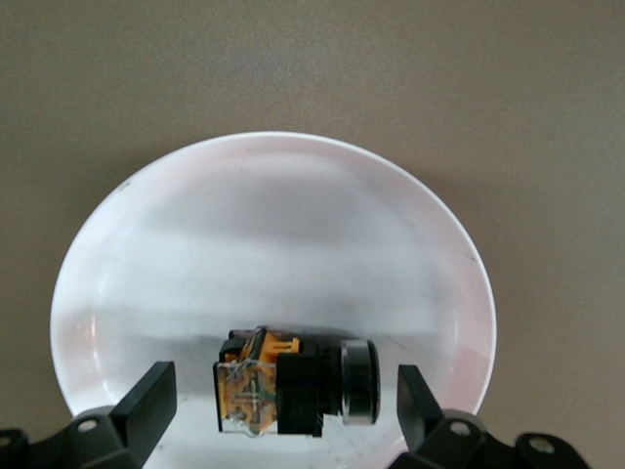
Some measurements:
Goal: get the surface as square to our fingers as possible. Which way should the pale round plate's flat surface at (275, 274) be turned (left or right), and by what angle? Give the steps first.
Normal (right, down, forward): x=0.03, y=0.27, z=-0.96
Fingers: x=0.00, y=-0.11, z=0.99
Result: turn it 1° left
